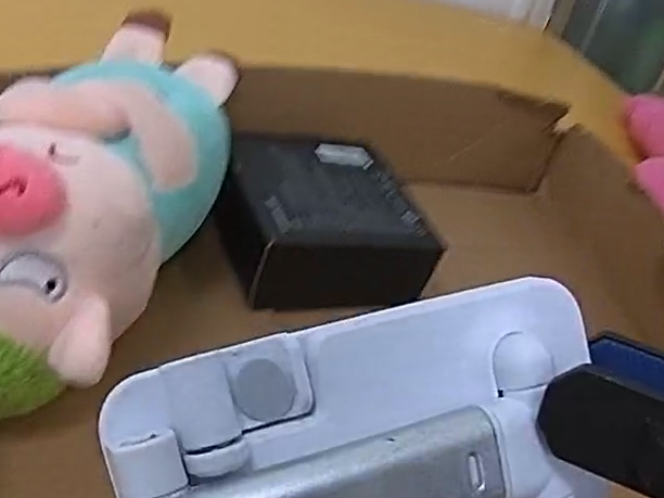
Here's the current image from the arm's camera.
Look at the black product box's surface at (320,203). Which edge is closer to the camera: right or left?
left
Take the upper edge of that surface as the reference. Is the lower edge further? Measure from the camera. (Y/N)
N
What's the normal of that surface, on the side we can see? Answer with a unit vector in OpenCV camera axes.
[0.31, -0.75, -0.59]
